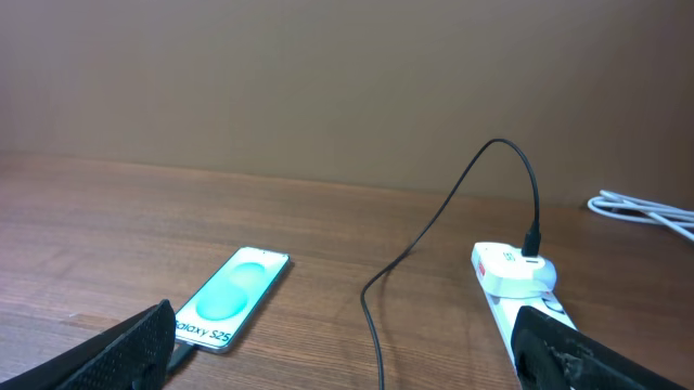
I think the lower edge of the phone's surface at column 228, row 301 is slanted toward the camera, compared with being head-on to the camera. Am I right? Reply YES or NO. YES
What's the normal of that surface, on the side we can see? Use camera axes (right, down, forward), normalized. x=0.01, y=-0.91, z=-0.42
